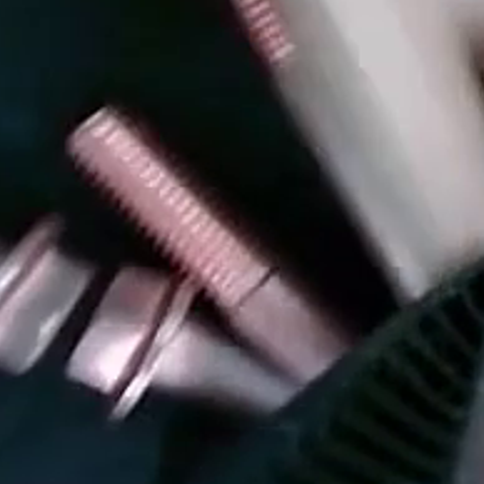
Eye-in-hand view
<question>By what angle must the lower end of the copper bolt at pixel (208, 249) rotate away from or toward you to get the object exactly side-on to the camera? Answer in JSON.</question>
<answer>{"turn": "toward", "degrees": 11}</answer>
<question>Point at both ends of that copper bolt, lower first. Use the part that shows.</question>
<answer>(326, 369) and (85, 123)</answer>
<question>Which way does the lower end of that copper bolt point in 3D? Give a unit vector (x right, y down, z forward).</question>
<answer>x=0.66, y=0.72, z=0.20</answer>
